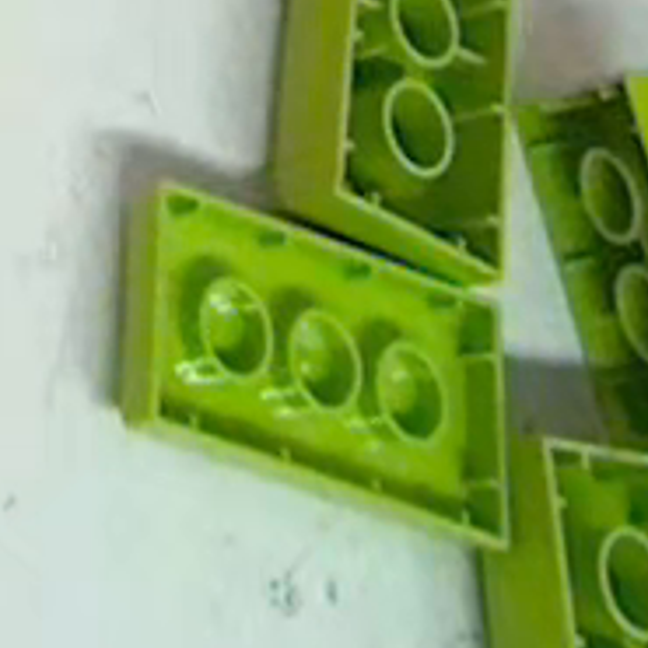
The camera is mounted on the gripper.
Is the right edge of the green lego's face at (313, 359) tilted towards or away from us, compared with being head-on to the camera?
away from us
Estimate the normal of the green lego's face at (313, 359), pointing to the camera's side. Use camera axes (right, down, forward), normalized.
(0.55, -0.10, -0.83)
